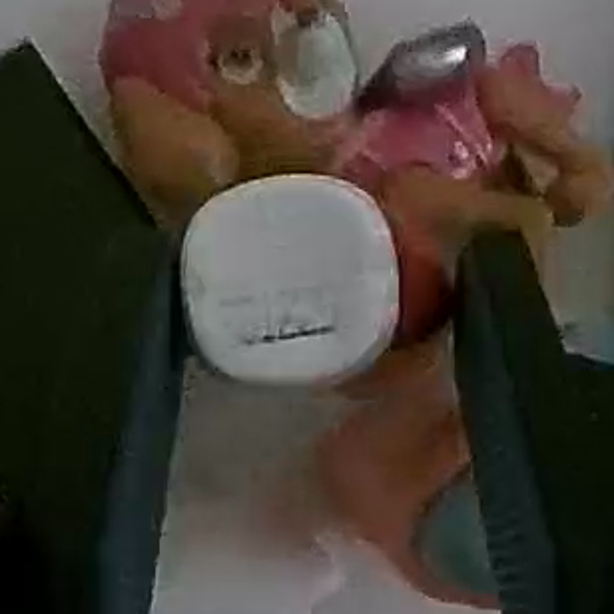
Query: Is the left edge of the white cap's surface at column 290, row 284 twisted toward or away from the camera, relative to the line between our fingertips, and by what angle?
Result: 7° away from the camera
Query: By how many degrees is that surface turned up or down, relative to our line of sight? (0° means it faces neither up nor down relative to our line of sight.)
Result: 6° up
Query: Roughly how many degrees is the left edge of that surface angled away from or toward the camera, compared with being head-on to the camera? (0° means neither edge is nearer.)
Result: 7° away from the camera
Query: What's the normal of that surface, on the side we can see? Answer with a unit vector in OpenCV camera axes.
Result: [-0.11, -0.08, -0.99]
